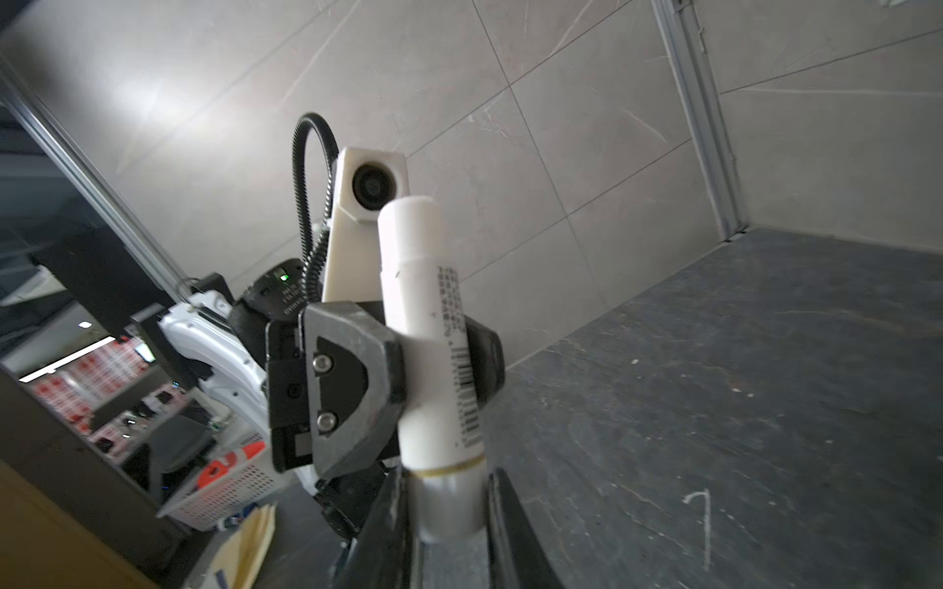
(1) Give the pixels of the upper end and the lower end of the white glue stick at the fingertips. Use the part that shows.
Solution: (405, 197) and (456, 538)
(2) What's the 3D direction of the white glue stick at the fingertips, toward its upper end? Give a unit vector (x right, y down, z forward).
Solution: (-0.19, -0.96, 0.20)
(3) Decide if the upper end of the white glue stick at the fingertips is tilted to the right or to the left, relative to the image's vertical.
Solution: to the left
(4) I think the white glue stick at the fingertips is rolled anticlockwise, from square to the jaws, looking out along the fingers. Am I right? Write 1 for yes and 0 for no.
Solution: 1
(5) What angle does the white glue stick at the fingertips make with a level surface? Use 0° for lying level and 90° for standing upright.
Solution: 54°
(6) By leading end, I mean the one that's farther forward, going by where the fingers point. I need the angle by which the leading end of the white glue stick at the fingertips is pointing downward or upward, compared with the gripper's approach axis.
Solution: 51° upward
